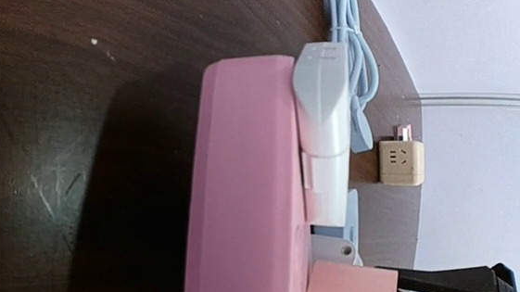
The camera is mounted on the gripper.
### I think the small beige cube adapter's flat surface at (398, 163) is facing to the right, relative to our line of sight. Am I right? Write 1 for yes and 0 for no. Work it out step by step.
Normal (right, down, forward): [-0.60, 0.01, -0.80]
Result: 0

